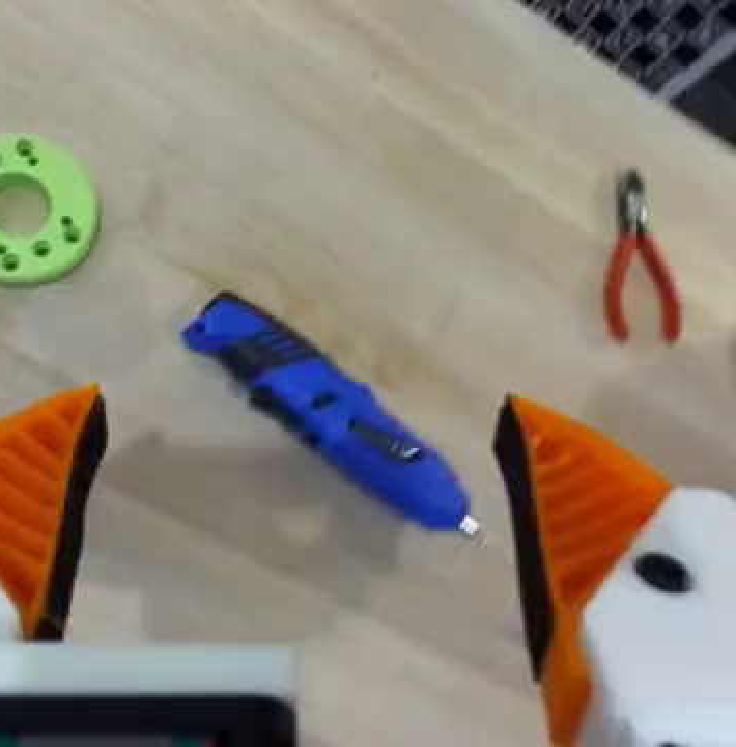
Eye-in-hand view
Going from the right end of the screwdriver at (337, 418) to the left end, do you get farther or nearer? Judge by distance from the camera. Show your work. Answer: Ends: left (203, 306); right (478, 536)
Axis, right to left (right, down, forward): x=-0.75, y=-0.64, z=-0.16
Result: nearer
